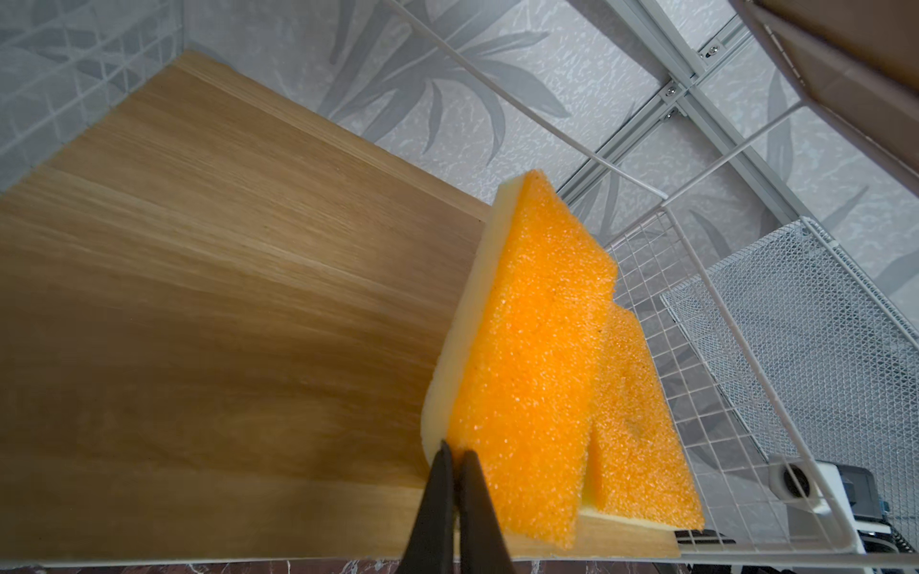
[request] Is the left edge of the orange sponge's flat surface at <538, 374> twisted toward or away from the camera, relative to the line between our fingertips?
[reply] toward the camera
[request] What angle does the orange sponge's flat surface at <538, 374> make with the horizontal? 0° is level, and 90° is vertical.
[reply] 23°
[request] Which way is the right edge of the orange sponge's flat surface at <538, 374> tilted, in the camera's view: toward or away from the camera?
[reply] away from the camera
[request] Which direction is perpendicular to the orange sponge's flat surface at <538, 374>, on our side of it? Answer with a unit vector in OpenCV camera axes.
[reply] (0.60, -0.14, -0.79)
